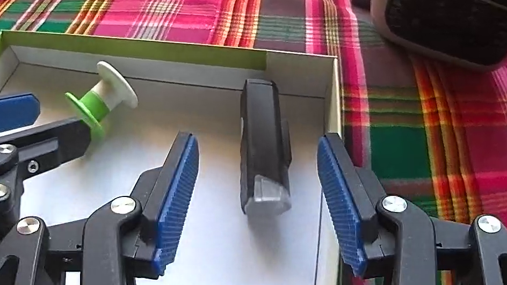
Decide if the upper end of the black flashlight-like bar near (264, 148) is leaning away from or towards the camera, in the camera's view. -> Away
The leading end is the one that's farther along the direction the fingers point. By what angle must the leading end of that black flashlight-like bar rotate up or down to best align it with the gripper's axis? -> Turn it down by 32°
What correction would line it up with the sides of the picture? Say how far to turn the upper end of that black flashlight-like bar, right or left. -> Turn it right by 2°
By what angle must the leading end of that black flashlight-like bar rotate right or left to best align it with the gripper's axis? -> Turn it right by 1°
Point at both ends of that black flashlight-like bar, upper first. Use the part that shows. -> (262, 79) and (266, 218)
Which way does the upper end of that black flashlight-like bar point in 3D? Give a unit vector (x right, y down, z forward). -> x=-0.01, y=-0.88, z=0.48
